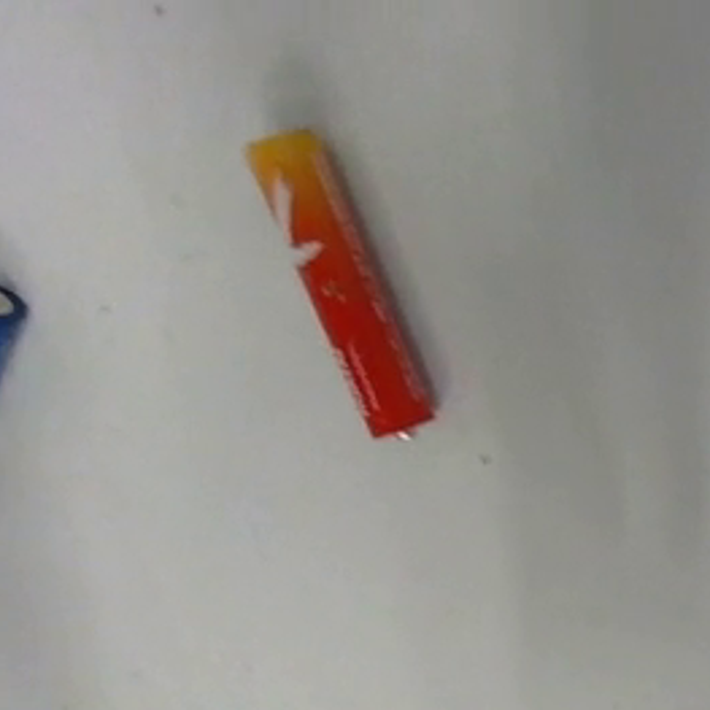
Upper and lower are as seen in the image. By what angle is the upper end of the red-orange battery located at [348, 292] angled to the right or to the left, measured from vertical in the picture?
left by 22°
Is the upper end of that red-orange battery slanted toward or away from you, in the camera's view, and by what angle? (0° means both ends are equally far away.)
away by 5°
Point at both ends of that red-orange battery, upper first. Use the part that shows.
[283, 133] and [406, 434]
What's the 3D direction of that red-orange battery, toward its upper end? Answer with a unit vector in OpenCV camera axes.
x=-0.33, y=-0.94, z=0.04
